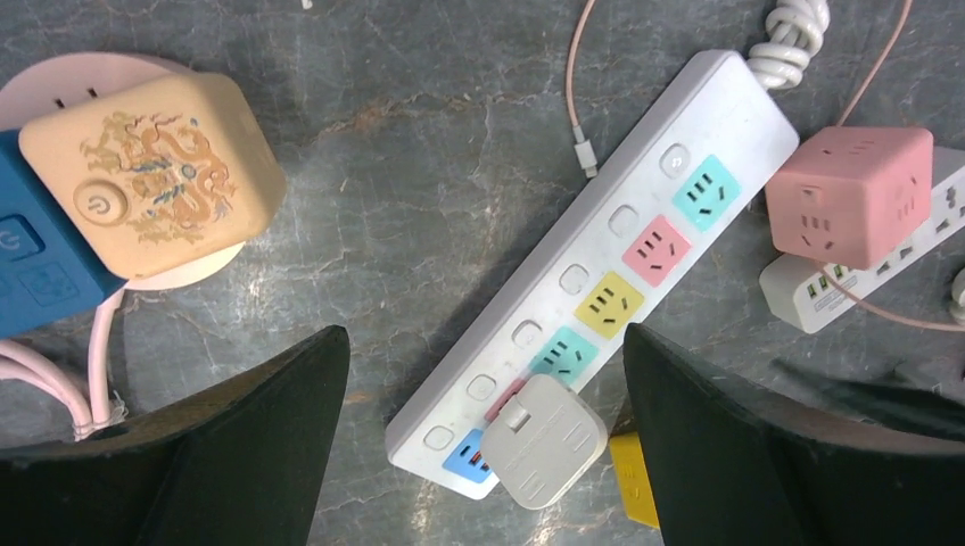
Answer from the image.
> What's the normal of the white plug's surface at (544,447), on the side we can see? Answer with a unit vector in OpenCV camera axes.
[-0.48, -0.25, -0.84]
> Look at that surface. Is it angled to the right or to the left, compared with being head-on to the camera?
left
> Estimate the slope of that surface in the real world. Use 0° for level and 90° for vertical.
57°
